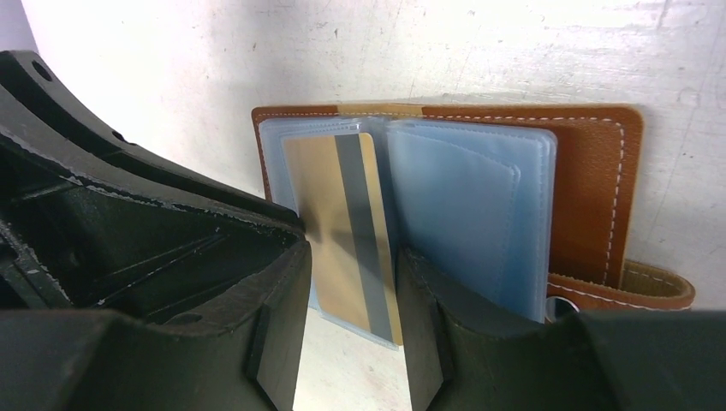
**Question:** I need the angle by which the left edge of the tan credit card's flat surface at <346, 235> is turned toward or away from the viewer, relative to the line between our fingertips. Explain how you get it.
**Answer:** Normal (right, down, forward): x=-0.64, y=0.33, z=-0.70
Line between the fingertips: x=1.00, y=0.00, z=0.01
Result: Away by 40°.

